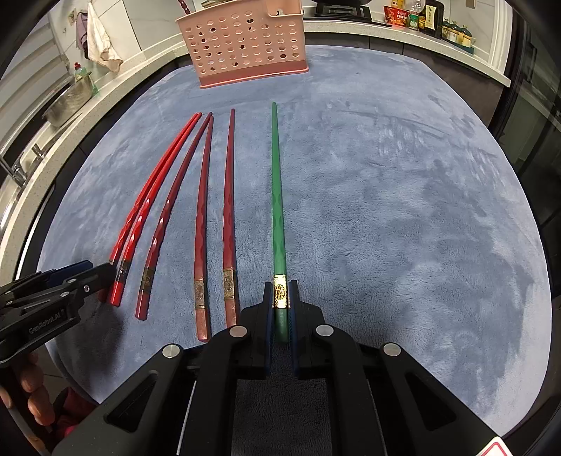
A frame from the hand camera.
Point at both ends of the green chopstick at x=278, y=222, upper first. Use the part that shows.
x=274, y=102 and x=282, y=342
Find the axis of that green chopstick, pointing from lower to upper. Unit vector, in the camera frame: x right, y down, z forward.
(-0.03, -0.86, 0.51)
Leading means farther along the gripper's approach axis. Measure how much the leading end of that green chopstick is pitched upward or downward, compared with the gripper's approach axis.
upward by 46°
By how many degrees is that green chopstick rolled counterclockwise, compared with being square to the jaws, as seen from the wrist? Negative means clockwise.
3
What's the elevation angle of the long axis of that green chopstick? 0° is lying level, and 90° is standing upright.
1°
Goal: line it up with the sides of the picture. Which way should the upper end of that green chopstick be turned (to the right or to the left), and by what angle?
turn it to the right by 2°
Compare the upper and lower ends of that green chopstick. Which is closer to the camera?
the lower end
